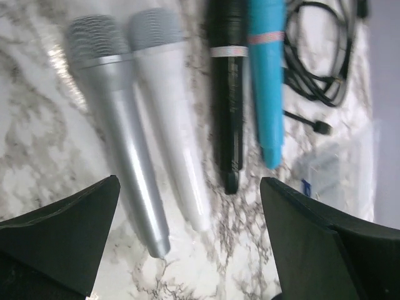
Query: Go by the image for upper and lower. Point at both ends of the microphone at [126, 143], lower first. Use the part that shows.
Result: [164, 256] and [83, 16]
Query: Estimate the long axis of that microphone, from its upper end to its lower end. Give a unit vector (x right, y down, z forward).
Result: [0.18, 0.89, 0.41]
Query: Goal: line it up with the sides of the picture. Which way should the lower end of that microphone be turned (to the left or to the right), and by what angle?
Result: Turn it to the left by 19°
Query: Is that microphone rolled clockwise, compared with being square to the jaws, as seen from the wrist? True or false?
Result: False
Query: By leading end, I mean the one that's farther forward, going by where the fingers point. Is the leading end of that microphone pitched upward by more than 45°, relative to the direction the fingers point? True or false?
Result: True
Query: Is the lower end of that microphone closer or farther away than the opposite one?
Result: Farther away
